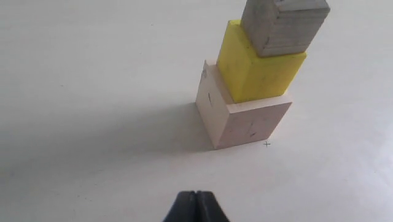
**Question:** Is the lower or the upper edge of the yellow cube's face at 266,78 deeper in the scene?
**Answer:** Lower

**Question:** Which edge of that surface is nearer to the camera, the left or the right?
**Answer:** Left

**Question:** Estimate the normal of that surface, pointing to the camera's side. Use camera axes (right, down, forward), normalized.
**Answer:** x=0.30, y=0.78, z=-0.55

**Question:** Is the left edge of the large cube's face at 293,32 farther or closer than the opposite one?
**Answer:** Closer

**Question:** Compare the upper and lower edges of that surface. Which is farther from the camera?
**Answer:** Lower

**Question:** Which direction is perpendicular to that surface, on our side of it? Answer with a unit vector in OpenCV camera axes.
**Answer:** x=0.29, y=0.79, z=-0.54

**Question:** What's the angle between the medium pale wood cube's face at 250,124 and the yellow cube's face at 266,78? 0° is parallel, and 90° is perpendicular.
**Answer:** 1 degree

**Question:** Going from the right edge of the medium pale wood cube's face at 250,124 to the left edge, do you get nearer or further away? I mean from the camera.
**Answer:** Nearer

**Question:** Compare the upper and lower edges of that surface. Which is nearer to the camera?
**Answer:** Upper

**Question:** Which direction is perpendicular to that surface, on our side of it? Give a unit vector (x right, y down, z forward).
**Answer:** x=0.32, y=0.78, z=-0.54

